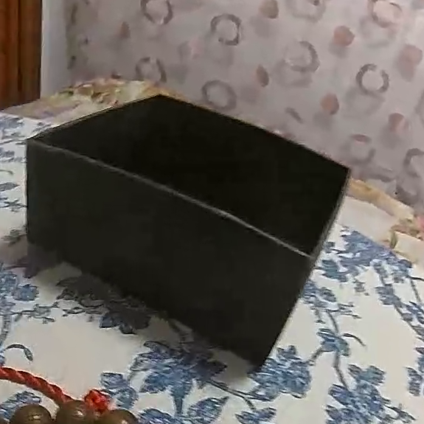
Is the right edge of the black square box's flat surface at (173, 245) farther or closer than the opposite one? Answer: closer
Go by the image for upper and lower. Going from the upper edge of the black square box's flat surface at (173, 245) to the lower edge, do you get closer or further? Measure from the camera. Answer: further
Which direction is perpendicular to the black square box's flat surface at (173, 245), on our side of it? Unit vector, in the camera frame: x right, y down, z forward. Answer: [-0.39, 0.36, -0.85]
